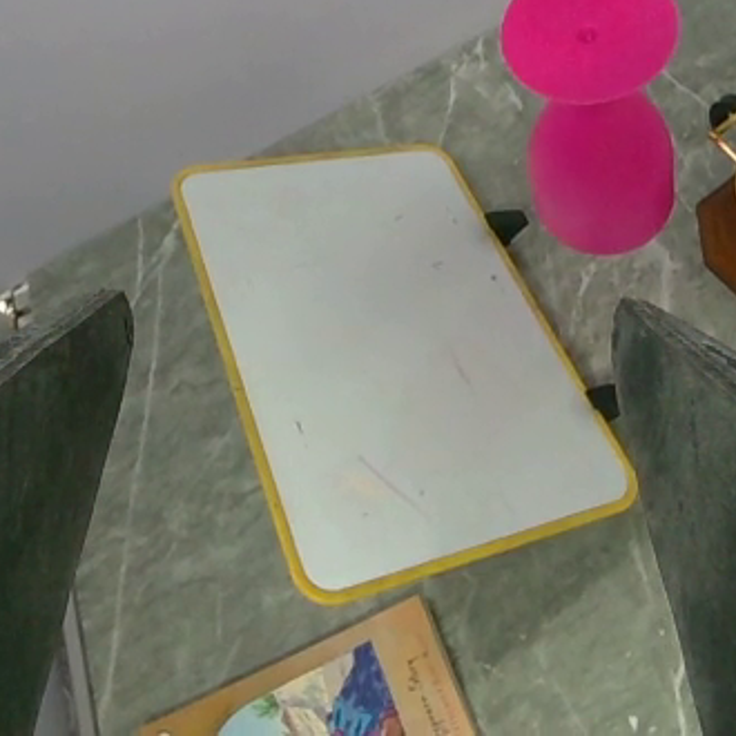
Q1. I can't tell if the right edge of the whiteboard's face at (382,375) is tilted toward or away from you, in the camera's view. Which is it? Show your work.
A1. Normal (right, down, forward): (0.23, -0.54, -0.81)
Result: away

